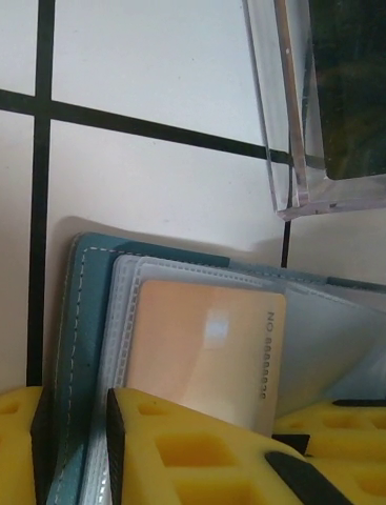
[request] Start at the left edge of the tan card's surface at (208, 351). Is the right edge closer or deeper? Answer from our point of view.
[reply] Deeper.
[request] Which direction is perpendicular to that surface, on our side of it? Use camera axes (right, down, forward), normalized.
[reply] (0.75, 0.03, -0.67)
